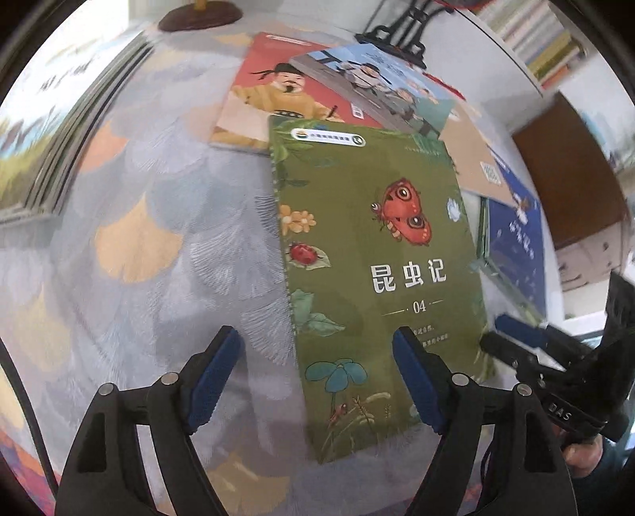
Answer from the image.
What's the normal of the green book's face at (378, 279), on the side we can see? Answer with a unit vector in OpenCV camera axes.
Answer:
(0.31, -0.25, -0.92)
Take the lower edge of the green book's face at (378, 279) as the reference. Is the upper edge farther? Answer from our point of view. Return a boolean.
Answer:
true
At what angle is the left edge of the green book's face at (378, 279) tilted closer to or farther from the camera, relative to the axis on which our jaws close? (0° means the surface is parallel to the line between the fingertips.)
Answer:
closer by 16°
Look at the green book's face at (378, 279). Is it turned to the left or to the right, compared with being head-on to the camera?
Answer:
right
